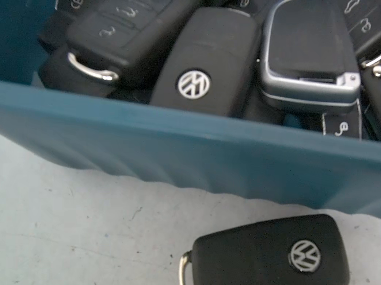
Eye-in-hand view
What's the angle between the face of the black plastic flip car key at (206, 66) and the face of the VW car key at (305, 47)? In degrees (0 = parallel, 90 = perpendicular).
2°
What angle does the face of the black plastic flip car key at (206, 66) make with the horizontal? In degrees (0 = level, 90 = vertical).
1°
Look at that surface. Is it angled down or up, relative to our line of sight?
up
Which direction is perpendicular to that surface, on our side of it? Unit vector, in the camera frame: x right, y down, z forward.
[-0.15, -0.54, -0.83]
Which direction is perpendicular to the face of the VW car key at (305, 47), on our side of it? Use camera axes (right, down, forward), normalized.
[-0.19, -0.52, -0.83]
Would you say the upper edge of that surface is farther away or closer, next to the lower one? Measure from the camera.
farther away
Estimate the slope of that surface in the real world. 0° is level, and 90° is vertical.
2°
